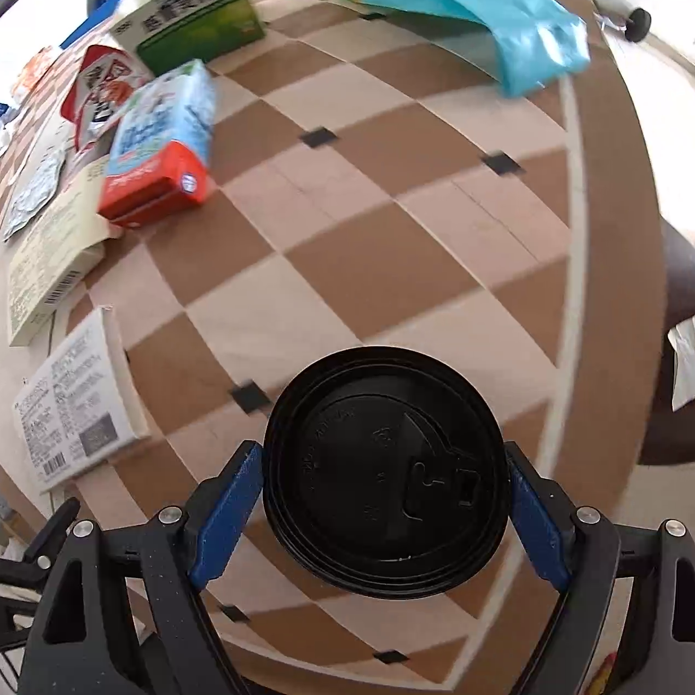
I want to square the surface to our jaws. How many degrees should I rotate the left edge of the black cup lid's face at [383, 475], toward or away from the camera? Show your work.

Normal (right, down, forward): x=-0.19, y=-0.13, z=-0.97
Line between the fingertips: x=1.00, y=0.00, z=-0.09
Result: Turn it 5° toward the camera.

